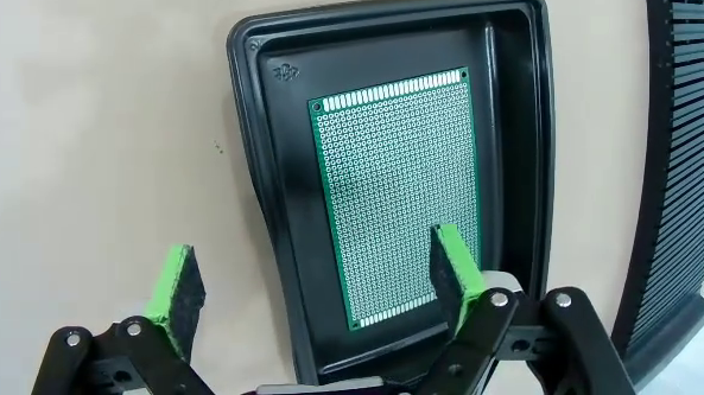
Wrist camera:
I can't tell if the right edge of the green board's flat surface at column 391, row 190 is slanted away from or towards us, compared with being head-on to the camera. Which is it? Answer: away
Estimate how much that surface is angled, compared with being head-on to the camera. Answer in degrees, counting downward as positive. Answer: 19
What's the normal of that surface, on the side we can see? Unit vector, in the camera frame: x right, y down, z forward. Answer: [0.38, 0.31, -0.87]
